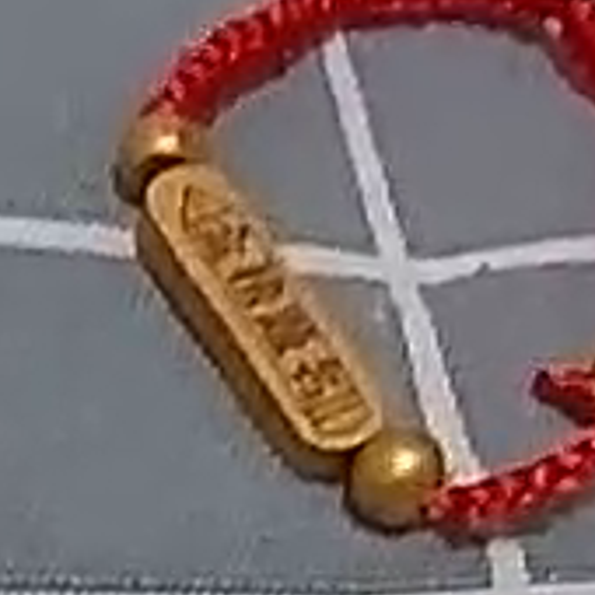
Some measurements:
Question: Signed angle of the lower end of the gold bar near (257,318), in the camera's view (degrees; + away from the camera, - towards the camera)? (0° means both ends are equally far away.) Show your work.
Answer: Ends: lower (359,462); upper (151,176)
Axis, upper to lower (right, down, forward): (0.56, 0.74, -0.36)
Result: -22

